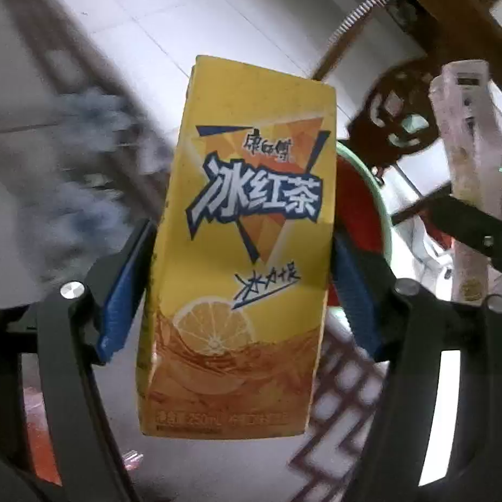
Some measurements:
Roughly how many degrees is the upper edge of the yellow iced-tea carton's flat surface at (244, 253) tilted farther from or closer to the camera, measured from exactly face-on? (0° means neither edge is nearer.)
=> Closer by 3°.
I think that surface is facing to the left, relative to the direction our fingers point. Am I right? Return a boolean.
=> False
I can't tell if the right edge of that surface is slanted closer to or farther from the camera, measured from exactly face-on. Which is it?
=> Farther.
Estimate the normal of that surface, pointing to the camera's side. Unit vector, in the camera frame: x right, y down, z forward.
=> [0.28, 0.04, -0.96]
